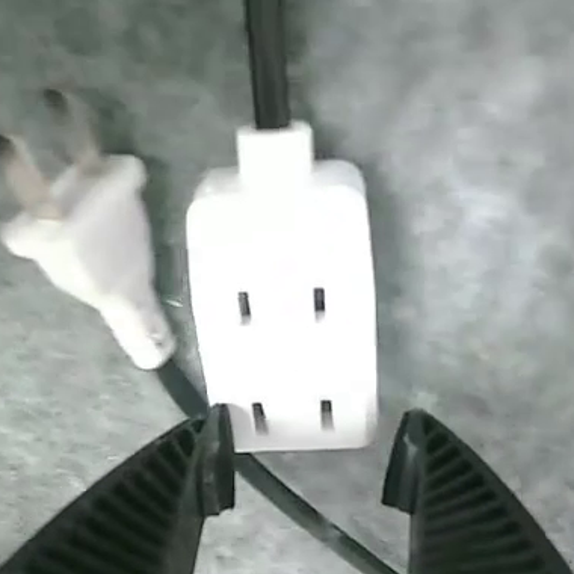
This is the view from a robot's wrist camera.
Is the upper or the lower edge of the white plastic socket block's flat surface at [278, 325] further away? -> the lower edge
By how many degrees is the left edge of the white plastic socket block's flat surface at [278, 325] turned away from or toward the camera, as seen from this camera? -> 6° away from the camera
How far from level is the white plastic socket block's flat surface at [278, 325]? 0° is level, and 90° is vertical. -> 2°
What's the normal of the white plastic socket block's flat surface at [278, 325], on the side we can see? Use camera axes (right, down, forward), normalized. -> (-0.09, 0.44, -0.90)
